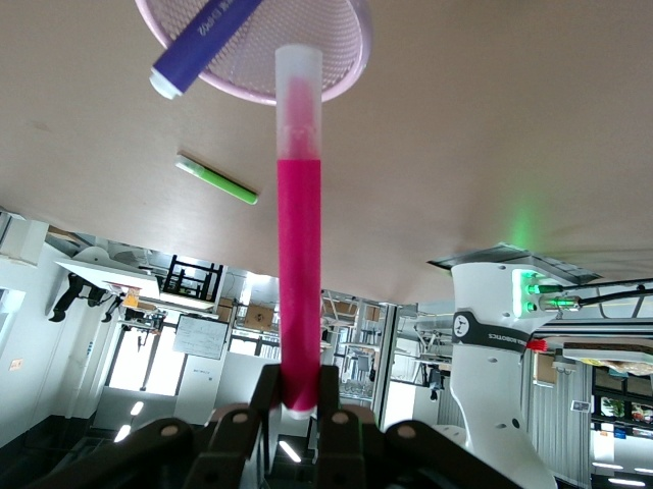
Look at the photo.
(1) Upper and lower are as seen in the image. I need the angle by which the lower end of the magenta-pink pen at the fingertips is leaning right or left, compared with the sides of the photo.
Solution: 1 deg right
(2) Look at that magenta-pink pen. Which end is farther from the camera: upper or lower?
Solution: Lower
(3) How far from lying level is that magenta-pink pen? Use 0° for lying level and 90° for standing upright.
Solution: 62 deg
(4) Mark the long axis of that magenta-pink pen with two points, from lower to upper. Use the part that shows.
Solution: (302, 417) and (298, 45)
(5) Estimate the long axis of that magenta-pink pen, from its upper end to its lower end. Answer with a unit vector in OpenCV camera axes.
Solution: (0.00, 0.98, 0.19)
